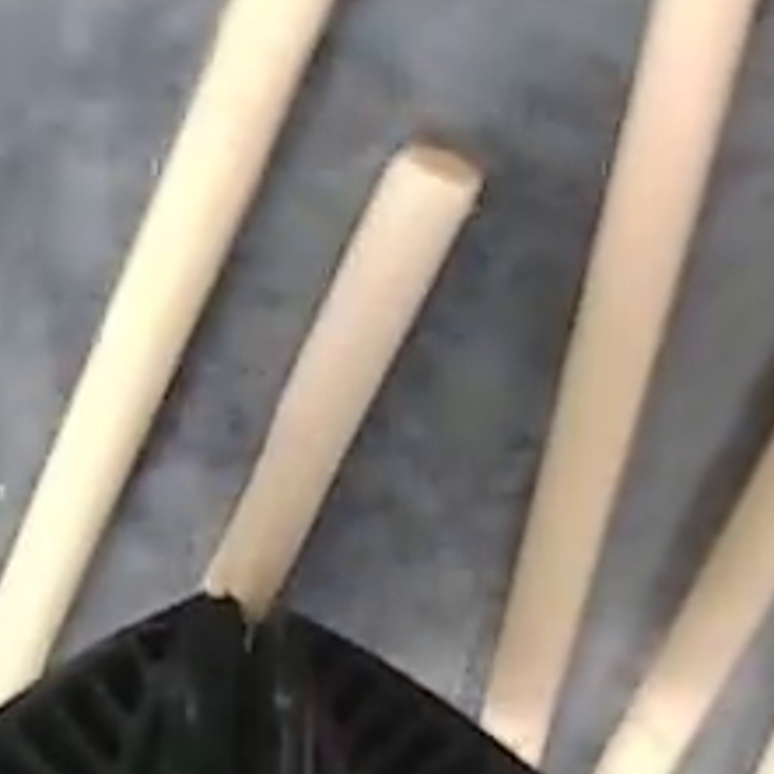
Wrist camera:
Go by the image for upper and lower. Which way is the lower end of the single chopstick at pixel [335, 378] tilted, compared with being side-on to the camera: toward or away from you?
away from me
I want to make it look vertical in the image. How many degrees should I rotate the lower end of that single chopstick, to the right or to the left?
turn it 25° to the right
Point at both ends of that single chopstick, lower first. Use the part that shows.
[226, 608] and [444, 148]
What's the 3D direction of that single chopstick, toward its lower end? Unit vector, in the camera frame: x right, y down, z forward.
[-0.36, 0.72, 0.59]
